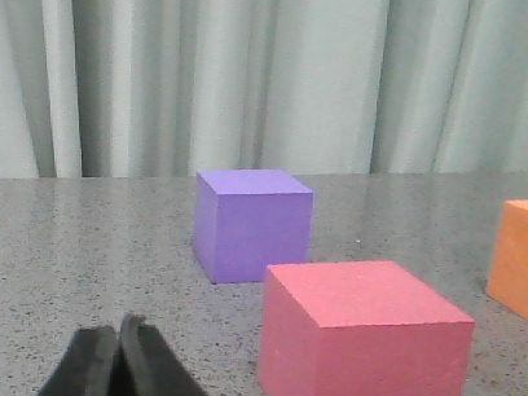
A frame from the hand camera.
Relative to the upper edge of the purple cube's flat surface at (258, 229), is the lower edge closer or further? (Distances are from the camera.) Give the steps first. Normal (right, down, forward): x=0.29, y=0.29, z=-0.91
Result: further
